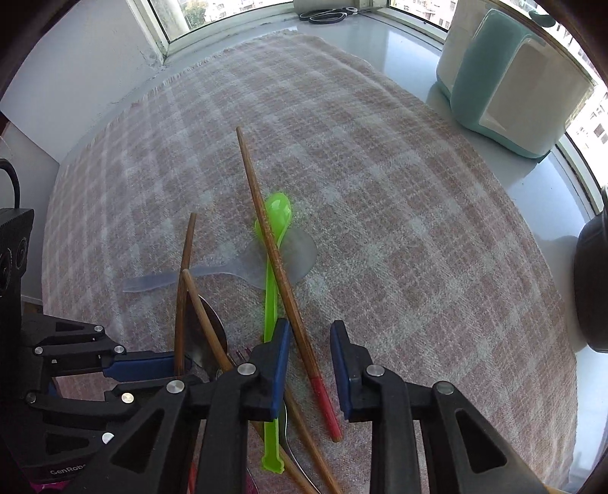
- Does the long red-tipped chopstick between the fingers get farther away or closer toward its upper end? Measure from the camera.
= farther away
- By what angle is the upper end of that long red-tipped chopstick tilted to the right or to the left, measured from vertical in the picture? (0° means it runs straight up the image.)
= to the left by 18 deg
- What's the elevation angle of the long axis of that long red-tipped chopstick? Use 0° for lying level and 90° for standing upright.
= 0 deg
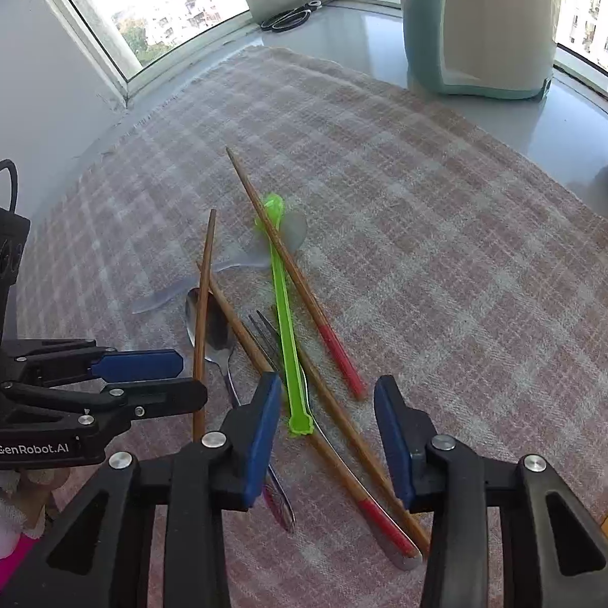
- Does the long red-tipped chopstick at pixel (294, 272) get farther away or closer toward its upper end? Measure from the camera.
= farther away
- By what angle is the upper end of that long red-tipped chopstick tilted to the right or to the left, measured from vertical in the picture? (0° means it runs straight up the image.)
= to the left by 29 deg
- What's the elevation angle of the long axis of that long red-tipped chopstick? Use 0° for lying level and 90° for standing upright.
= 2 deg
